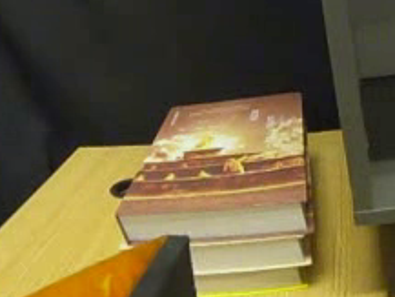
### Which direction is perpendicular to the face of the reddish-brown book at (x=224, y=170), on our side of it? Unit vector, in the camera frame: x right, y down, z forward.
[-0.24, -0.86, -0.46]

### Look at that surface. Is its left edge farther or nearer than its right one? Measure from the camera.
farther

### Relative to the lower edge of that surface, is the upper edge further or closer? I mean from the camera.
further

